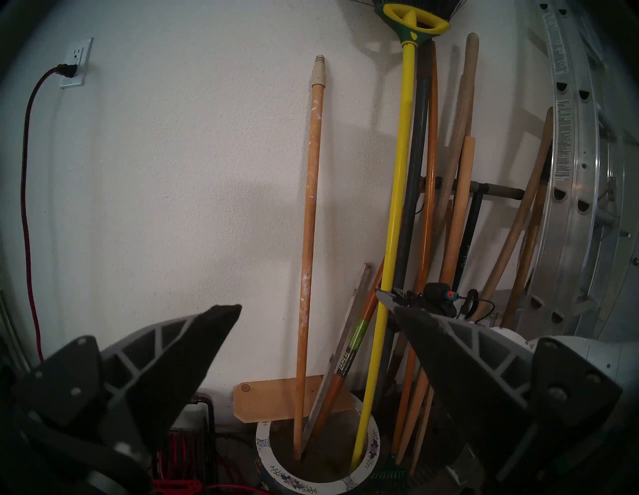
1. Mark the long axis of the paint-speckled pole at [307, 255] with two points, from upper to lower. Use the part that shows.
[320, 55] and [297, 460]
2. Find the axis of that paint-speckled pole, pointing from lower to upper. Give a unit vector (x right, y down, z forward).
x=0.07, y=-0.98, z=-0.18
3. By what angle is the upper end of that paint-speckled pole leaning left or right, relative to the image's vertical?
Right by 3 deg.
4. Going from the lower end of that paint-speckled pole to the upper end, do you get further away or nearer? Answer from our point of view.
Nearer.
